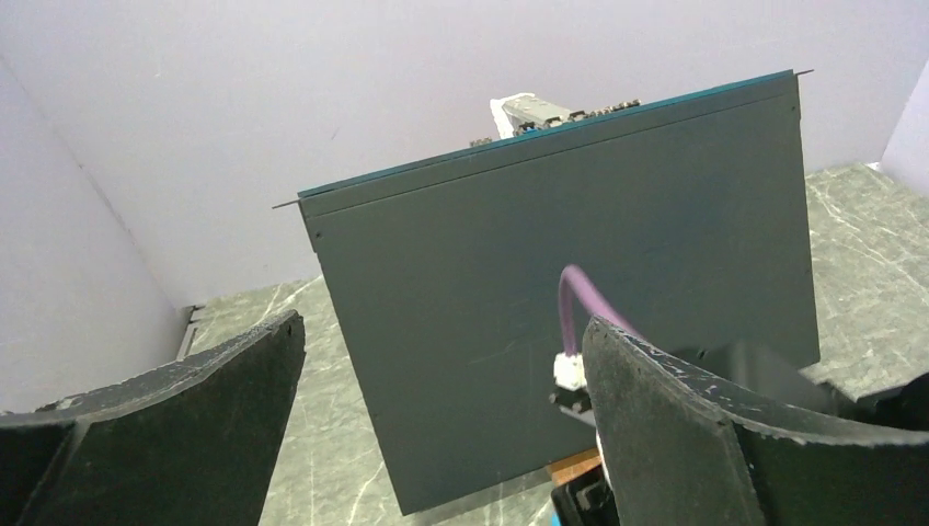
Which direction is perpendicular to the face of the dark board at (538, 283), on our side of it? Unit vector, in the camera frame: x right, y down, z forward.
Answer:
[0.20, 0.17, -0.96]
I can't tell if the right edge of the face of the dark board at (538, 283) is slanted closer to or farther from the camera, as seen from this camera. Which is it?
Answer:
farther
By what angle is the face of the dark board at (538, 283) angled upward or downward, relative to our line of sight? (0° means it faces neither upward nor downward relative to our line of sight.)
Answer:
down by 13 deg
